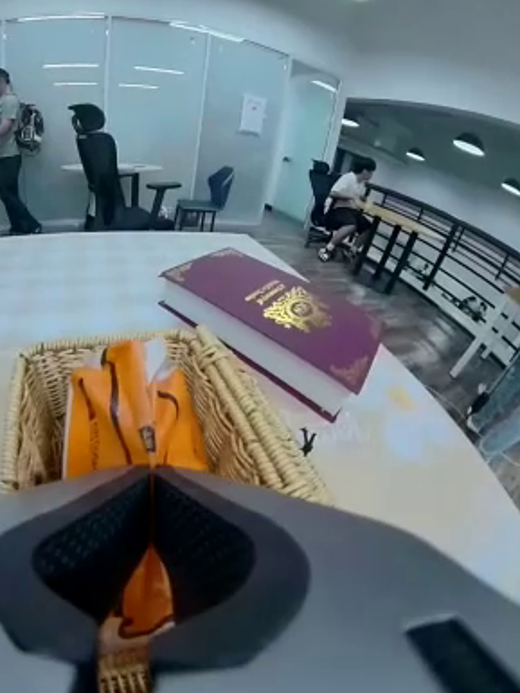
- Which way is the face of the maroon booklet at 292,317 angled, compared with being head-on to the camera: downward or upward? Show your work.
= Normal (right, down, forward): x=0.28, y=-0.73, z=-0.63
Result: upward
